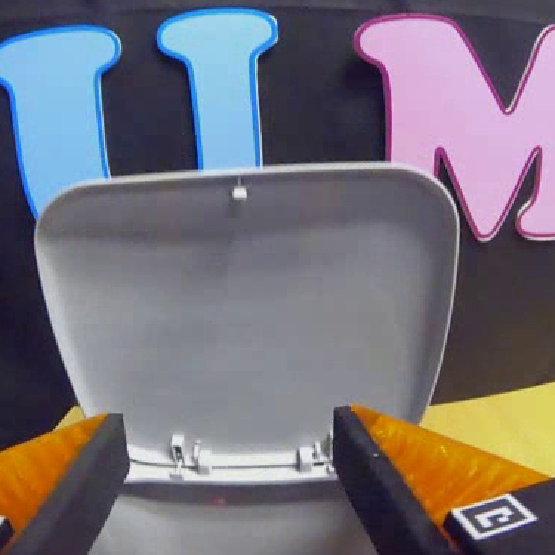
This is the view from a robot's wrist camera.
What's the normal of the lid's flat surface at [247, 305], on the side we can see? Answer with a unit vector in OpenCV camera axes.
[0.09, 0.46, -0.88]

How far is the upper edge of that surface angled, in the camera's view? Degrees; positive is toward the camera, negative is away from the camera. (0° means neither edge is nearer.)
31

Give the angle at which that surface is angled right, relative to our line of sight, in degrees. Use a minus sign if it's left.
2

